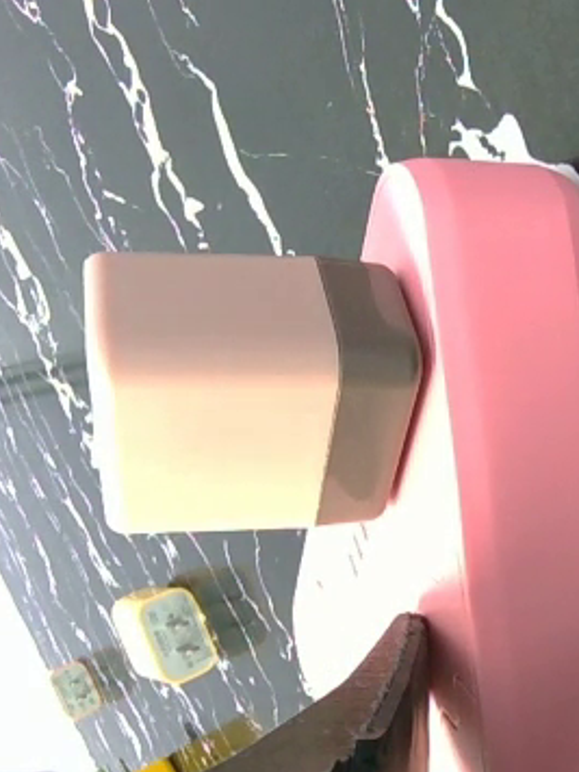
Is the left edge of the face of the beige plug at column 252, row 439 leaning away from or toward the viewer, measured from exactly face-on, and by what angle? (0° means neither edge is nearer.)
7° toward

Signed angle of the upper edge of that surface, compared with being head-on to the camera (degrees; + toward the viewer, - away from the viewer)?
43

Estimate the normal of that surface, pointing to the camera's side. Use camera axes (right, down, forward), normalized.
x=0.12, y=0.64, z=-0.76

